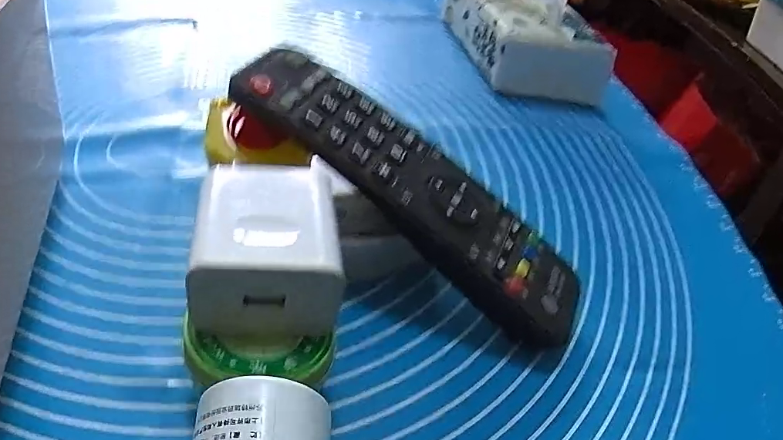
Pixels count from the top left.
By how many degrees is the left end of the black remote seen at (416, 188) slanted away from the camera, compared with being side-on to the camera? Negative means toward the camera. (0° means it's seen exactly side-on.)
-4
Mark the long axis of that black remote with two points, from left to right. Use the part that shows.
(245, 58) and (573, 334)
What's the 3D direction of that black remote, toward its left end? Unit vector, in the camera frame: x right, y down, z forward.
(-0.77, -0.64, -0.06)
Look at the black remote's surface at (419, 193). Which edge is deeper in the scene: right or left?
The right edge
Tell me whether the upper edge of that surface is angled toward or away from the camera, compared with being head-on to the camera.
Away from the camera
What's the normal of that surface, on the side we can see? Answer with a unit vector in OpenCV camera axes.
(0.49, -0.54, -0.69)
